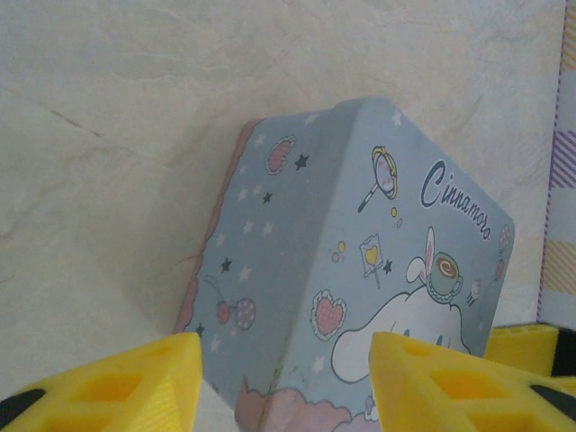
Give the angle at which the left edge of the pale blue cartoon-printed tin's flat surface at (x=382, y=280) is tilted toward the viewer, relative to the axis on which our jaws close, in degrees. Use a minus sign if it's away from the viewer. 39
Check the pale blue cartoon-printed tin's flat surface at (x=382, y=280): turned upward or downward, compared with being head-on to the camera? Down
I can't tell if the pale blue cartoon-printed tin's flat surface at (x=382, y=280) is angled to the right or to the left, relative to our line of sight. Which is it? Right
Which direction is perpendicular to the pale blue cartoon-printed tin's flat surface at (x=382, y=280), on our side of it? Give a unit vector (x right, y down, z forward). (0.64, 0.11, -0.76)
